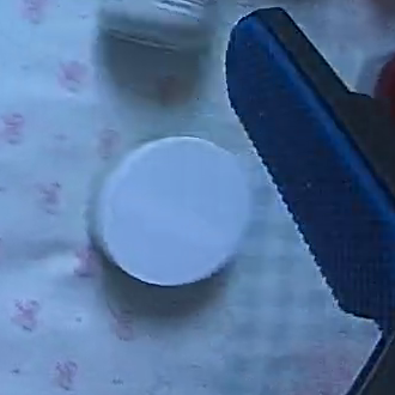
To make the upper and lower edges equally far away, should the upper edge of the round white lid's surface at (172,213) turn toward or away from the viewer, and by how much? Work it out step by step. Normal (right, down, forward): x=0.28, y=0.06, z=-0.96
Result: Turn it 5 deg away from the viewer
